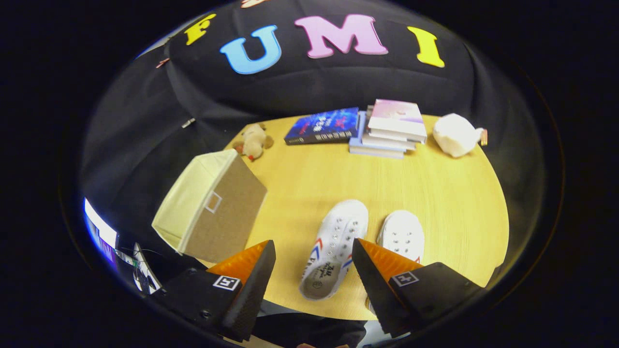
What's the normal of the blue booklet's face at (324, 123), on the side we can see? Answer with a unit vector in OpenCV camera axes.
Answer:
(-0.40, -0.64, -0.65)
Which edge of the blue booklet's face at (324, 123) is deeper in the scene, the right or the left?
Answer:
the left edge
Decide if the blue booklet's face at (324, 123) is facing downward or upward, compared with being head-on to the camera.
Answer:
upward
